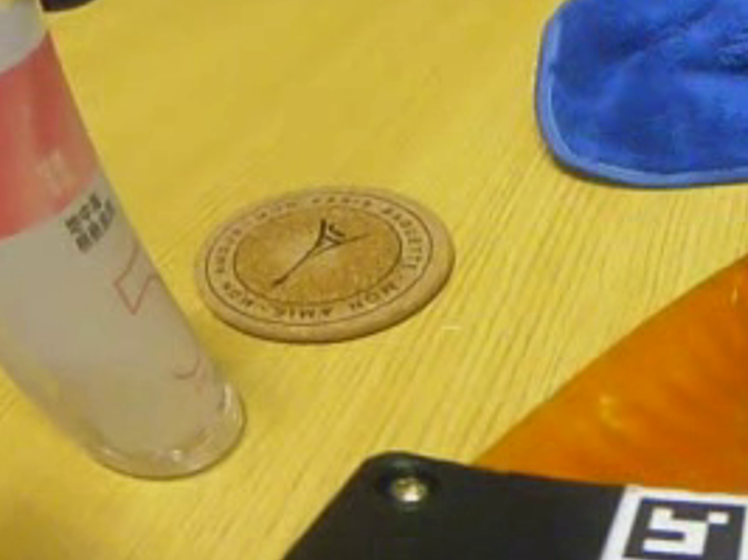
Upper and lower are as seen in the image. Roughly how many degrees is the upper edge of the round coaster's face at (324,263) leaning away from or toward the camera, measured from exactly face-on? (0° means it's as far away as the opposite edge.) away from the camera by 49 degrees
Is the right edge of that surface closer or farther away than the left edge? closer
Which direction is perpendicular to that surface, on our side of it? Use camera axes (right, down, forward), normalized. (-0.25, -0.71, -0.65)
